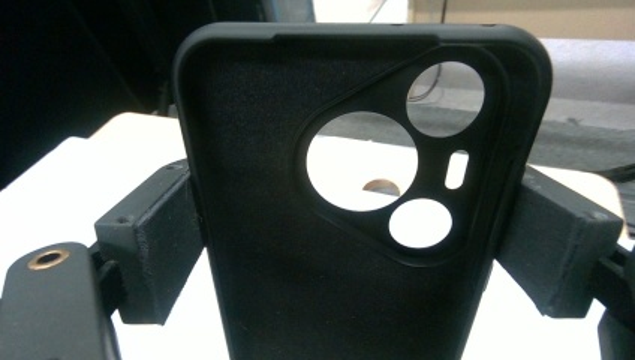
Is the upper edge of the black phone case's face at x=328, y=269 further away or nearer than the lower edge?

Nearer

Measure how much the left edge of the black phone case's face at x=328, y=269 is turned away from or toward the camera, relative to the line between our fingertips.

Away by 3°

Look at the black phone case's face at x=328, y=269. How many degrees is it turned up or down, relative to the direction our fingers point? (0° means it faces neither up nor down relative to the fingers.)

Down by 5°

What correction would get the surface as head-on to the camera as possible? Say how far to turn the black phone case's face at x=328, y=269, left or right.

Turn it right by 2°

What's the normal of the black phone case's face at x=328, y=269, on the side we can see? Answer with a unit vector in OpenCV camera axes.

(-0.05, 0.39, -0.92)

